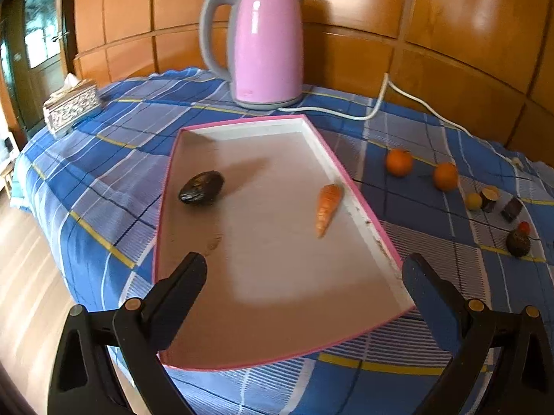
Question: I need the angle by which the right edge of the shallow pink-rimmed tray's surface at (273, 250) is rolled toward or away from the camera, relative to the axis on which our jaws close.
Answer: 4° away

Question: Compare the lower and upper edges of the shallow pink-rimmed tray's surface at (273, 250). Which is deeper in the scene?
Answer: upper

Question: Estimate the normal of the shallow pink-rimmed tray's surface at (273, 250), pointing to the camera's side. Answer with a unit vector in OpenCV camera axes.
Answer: (0.00, -0.67, -0.74)

